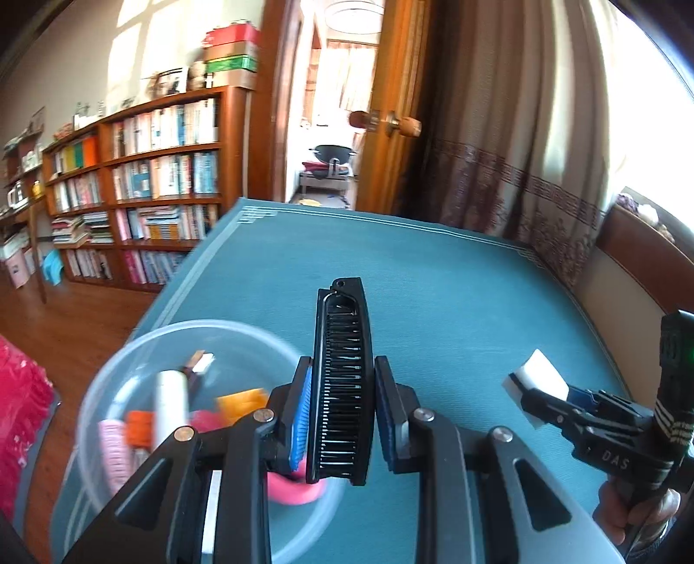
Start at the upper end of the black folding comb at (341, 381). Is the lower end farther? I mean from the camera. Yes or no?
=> No
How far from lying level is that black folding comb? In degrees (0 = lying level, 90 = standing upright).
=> 15°
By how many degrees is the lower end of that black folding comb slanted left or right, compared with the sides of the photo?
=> Left by 1°
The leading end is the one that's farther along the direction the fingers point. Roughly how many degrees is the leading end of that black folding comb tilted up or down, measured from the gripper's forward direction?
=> Up by 40°
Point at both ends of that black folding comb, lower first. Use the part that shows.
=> (339, 485) and (343, 276)
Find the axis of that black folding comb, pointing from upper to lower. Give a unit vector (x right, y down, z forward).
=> x=-0.01, y=0.79, z=-0.62
